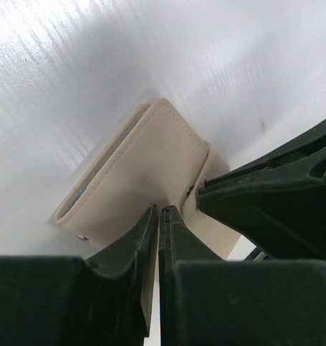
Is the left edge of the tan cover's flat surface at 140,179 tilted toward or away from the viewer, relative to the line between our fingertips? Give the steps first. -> Normal (right, down, forward): (0.49, 0.17, -0.85)
Line between the fingertips: (1.00, 0.00, -0.04)
Result: Toward the viewer.
